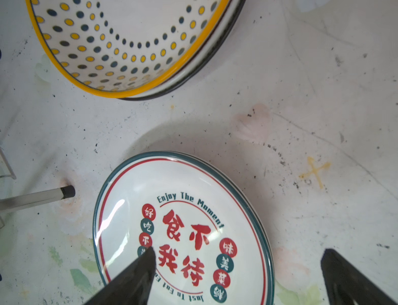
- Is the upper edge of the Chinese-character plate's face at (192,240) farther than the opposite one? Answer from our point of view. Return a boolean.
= false
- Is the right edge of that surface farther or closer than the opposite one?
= closer
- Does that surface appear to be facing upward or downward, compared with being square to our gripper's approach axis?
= up
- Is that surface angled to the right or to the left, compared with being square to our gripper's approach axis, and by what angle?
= 19° left
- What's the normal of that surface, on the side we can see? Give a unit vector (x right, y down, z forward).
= x=-0.51, y=0.08, z=-0.86
